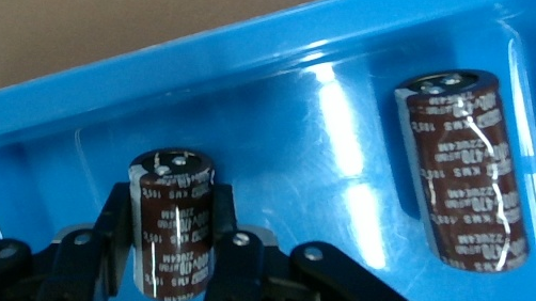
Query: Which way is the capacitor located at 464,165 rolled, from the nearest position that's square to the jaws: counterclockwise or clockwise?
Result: counterclockwise
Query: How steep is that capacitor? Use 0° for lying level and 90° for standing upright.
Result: 1°
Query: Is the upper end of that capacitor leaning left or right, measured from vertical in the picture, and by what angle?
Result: 12° left
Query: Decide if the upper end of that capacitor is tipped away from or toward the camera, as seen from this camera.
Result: toward
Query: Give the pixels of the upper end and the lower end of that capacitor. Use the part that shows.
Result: 444,72 and 487,271
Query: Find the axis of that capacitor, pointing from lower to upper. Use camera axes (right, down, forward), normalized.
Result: (-0.25, -0.89, -0.38)
